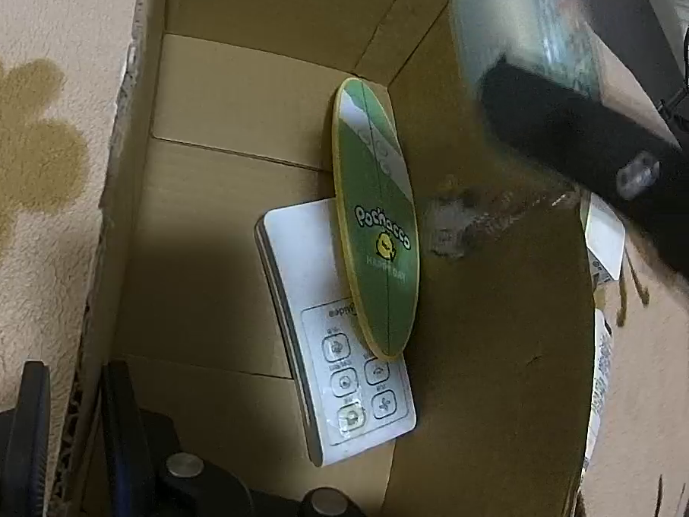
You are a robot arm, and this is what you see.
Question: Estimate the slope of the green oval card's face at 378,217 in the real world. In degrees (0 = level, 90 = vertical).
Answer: 19 deg

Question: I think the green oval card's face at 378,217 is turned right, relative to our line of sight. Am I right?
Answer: yes

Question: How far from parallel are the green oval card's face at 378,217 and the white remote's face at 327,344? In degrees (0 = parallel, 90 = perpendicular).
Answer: 20 deg

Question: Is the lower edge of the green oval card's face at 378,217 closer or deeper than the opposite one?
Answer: closer

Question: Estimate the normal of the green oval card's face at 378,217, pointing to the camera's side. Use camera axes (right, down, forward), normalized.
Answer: [0.67, -0.33, -0.67]

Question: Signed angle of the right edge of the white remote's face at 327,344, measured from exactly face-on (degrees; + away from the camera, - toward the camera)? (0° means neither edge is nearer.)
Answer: 22

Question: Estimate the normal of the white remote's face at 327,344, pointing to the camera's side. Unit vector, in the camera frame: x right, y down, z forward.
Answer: [0.40, -0.28, -0.88]

